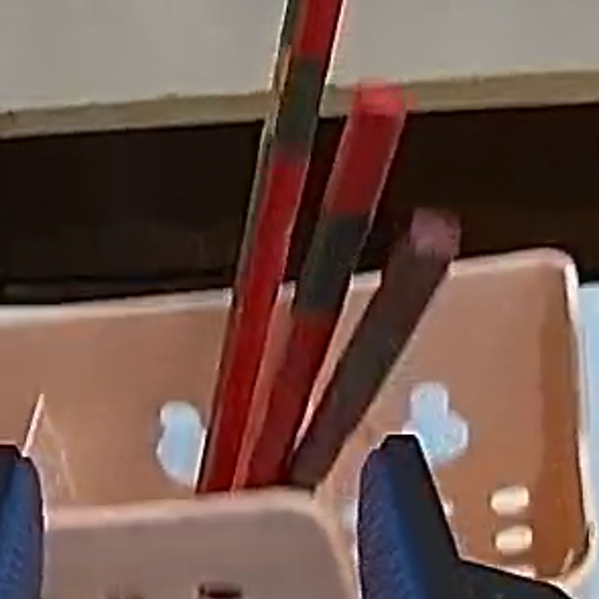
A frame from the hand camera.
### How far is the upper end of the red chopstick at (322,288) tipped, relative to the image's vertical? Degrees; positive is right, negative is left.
18

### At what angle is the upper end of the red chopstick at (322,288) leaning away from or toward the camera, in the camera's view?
39° toward

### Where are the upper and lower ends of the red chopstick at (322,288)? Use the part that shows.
(385,84) and (257,491)

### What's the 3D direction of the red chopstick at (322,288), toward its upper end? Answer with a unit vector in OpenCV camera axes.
(0.23, -0.75, -0.63)

